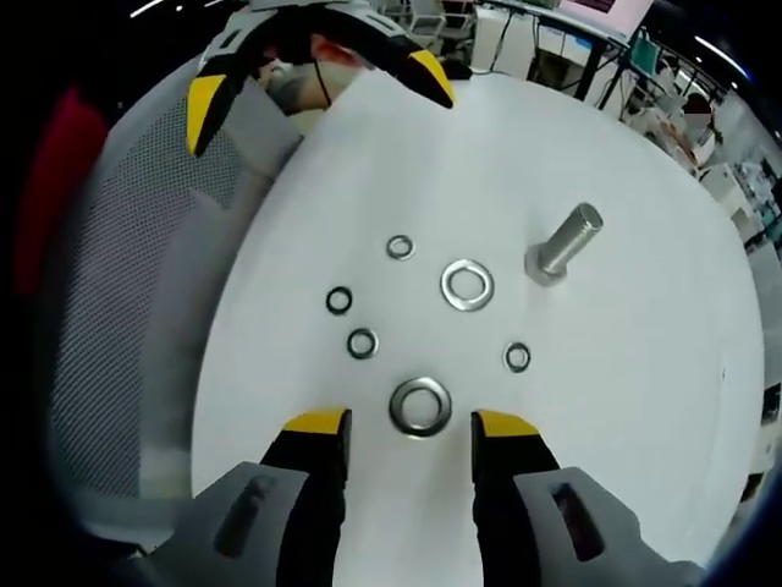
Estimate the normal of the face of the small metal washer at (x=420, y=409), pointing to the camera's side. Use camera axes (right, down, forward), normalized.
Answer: [-0.06, -0.36, -0.93]
